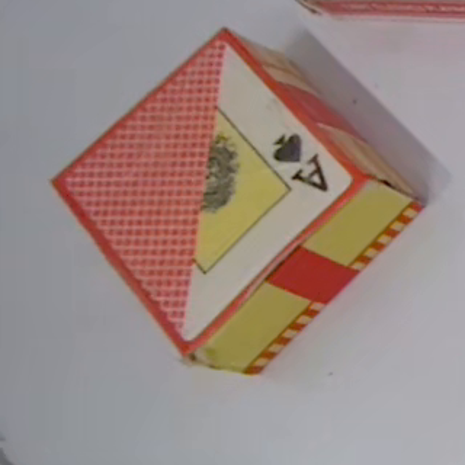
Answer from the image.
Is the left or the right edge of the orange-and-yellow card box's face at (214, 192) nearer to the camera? right
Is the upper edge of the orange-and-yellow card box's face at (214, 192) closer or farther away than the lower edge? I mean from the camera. farther away
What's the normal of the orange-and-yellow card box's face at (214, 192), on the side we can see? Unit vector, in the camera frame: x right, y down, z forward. x=-0.72, y=-0.35, z=-0.60
